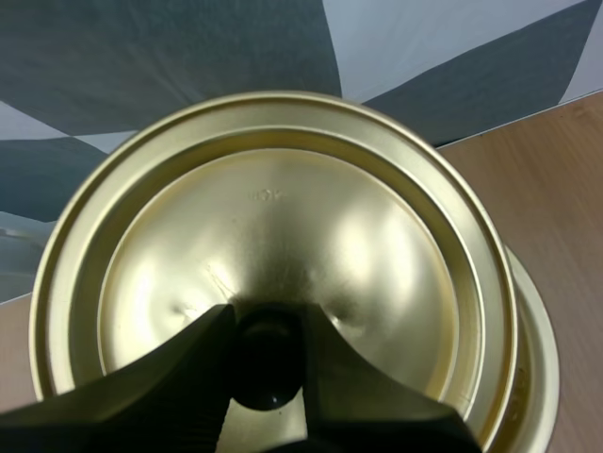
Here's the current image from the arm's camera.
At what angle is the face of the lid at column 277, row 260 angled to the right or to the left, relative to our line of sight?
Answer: to the left by 6°
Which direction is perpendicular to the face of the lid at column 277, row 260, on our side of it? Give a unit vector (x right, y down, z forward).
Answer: (-0.04, -0.07, -1.00)
